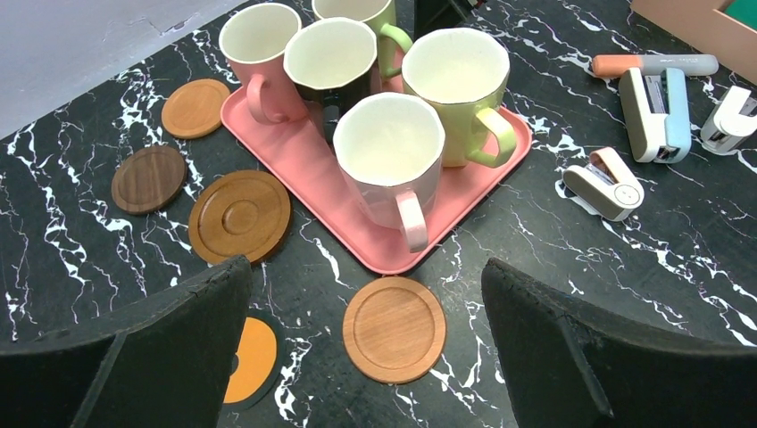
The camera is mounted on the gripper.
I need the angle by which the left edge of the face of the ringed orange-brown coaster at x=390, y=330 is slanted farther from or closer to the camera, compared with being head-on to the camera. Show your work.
Normal (right, down, forward): x=-0.11, y=-0.43, z=-0.90
Result: 5° farther from the camera
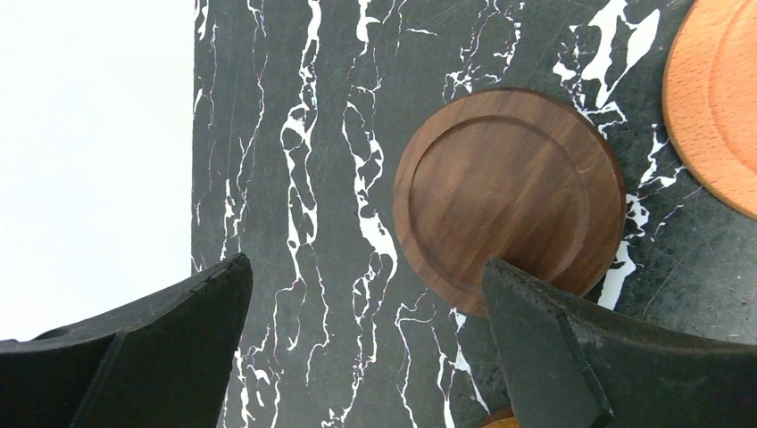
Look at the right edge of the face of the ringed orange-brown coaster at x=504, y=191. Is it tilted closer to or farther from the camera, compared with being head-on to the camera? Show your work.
Normal (right, down, forward): x=-0.60, y=0.11, z=-0.79
Result: closer to the camera
